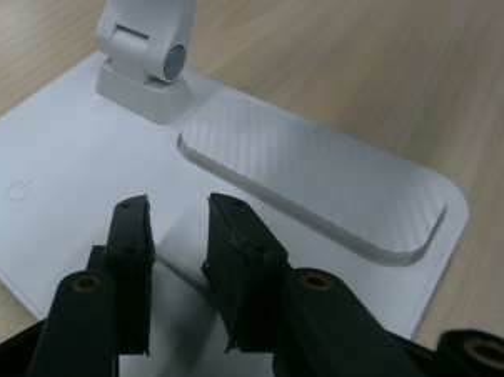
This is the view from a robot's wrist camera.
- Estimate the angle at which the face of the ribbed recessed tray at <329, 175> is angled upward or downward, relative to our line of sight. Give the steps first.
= Normal (right, down, forward): (0.13, -0.63, -0.77)
Result: 43 degrees up.
